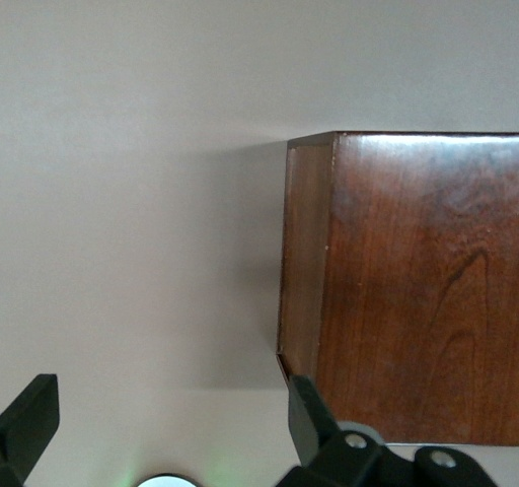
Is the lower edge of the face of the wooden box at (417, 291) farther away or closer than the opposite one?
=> farther away
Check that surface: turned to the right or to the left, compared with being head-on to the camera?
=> right
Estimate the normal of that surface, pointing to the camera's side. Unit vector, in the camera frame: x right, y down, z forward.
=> x=0.14, y=0.20, z=-0.97
